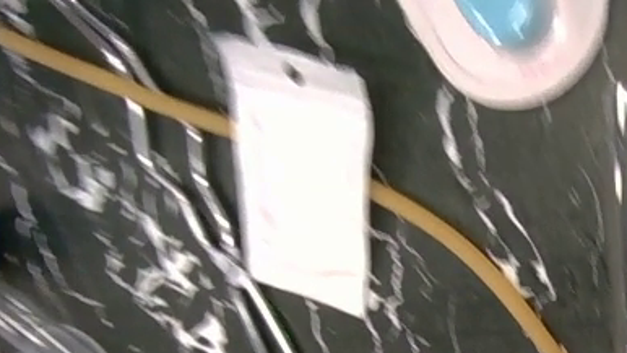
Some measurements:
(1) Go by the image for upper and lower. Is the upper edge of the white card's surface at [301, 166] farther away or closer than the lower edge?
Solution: Closer
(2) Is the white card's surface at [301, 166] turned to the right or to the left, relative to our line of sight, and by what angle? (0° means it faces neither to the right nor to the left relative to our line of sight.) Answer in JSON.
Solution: {"direction": "left", "degrees": 39}
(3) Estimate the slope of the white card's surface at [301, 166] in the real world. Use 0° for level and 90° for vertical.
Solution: 12 degrees
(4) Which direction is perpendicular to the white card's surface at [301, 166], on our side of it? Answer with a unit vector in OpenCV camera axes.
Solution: [-0.60, 0.26, -0.75]
